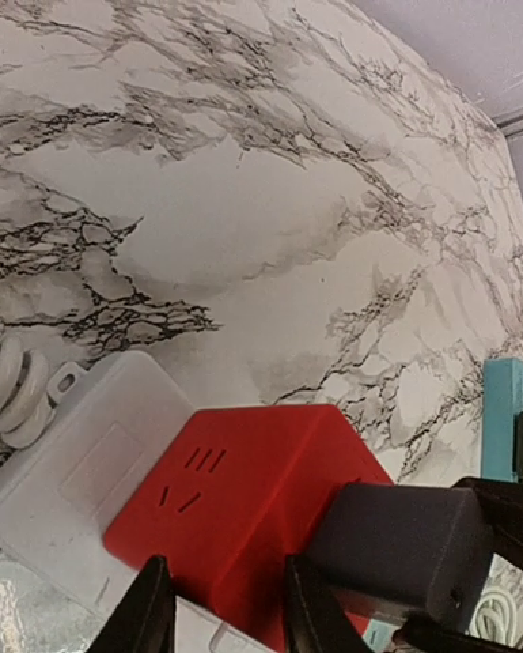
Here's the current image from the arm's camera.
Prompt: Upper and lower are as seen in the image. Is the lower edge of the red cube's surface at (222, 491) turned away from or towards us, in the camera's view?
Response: Towards.

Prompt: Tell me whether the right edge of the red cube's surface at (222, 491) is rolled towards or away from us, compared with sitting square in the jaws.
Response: Towards.

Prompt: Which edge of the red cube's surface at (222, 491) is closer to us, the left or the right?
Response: Right.

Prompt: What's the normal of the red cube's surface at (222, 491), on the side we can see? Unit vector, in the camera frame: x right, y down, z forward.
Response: [-0.56, -0.74, -0.36]

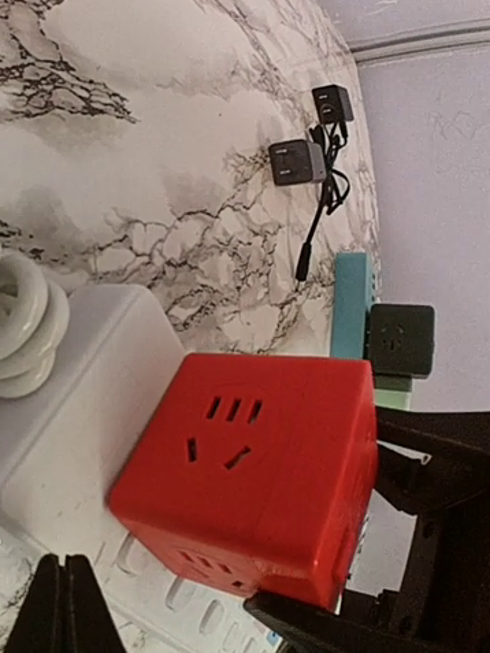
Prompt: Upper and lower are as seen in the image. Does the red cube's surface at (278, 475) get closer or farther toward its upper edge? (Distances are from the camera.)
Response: Farther.

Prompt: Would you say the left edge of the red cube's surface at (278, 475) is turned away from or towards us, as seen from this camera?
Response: Away.

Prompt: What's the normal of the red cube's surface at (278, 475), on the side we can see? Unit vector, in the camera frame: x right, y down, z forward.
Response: [-0.26, -0.69, -0.67]

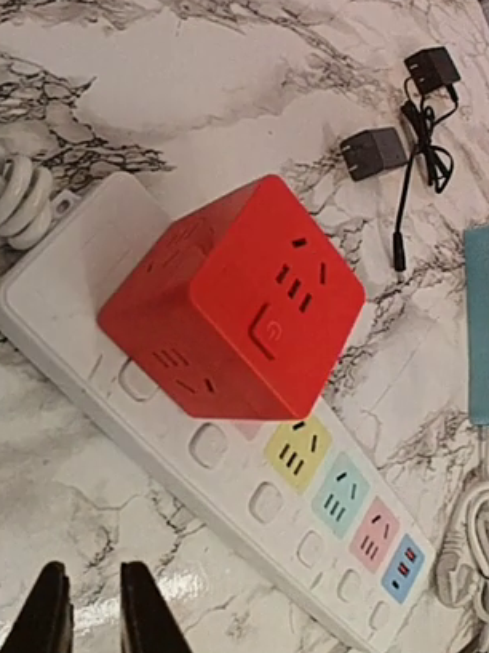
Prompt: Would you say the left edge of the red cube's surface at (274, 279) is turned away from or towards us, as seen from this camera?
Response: Towards.

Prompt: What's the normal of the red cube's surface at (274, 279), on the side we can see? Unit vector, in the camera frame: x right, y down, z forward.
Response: [0.63, -0.13, -0.76]

